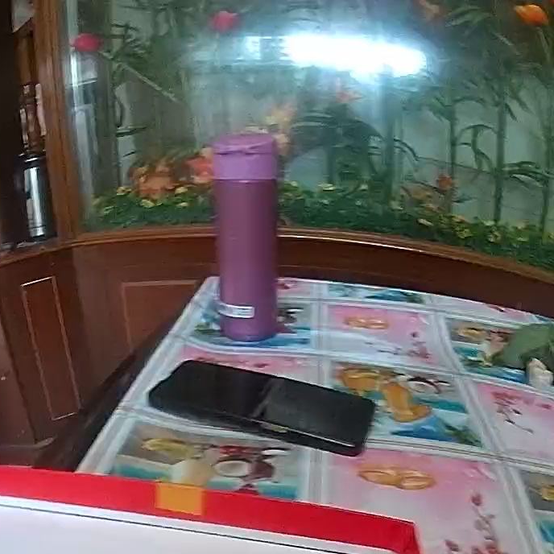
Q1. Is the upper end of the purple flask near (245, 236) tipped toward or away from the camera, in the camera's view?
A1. toward the camera

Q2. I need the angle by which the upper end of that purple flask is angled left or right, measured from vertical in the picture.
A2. left by 2 degrees

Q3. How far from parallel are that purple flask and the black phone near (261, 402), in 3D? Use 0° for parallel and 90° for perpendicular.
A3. 86 degrees

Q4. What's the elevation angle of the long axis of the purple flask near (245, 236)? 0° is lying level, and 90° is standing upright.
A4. 86 degrees

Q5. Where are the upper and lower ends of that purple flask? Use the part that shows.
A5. (240, 133) and (249, 341)

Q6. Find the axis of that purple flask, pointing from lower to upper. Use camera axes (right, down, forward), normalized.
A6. [0.01, -0.97, -0.26]

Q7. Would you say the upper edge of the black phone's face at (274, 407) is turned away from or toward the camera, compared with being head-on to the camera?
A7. away from the camera

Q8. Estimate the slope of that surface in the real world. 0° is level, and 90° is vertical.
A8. 2 degrees

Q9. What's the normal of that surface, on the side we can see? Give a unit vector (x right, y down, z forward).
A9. [0.07, -0.96, -0.28]

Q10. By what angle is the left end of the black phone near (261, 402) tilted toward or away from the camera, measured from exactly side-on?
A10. away from the camera by 17 degrees

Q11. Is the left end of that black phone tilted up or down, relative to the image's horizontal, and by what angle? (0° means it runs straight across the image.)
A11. up by 14 degrees

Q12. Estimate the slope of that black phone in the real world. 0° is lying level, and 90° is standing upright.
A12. 0 degrees

